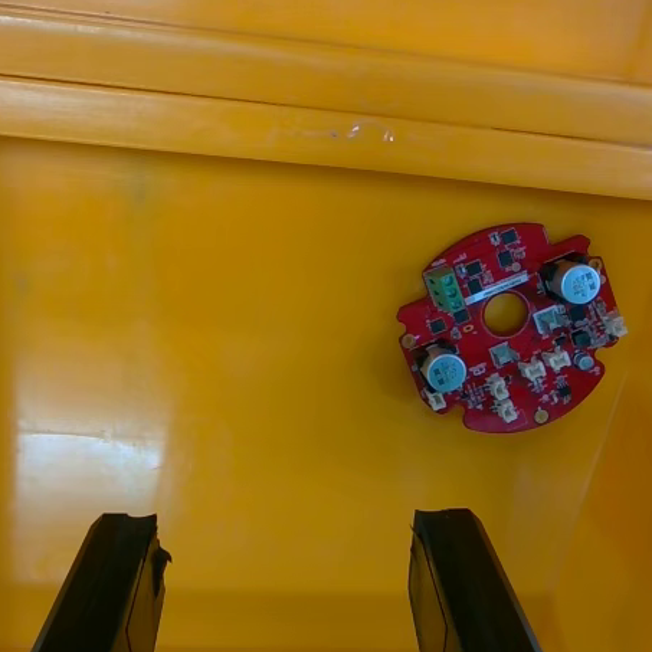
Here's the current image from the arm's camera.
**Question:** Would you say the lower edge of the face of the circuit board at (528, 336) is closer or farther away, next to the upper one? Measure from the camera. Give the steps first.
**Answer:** Normal (right, down, forward): (0.05, 0.25, -0.97)
Result: farther away

